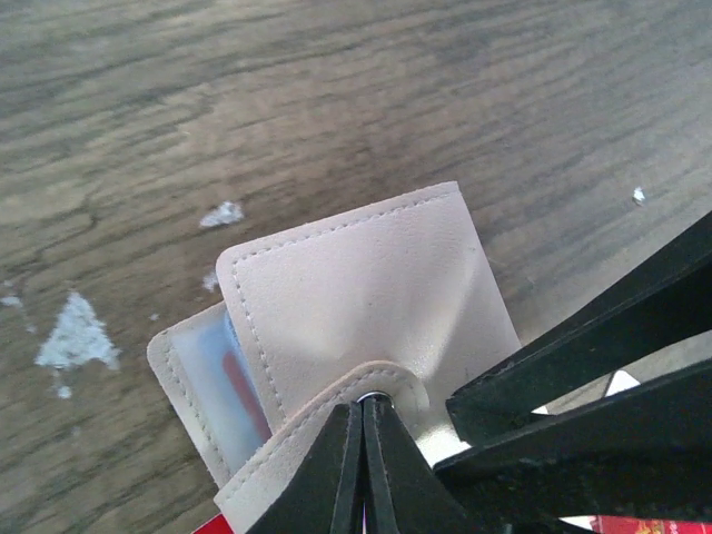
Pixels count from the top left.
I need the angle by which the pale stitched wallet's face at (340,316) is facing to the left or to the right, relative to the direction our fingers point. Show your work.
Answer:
Normal (right, down, forward): [0.28, -0.13, -0.95]
Fingers: [0.01, -0.41, 0.91]
Result: right by 20 degrees
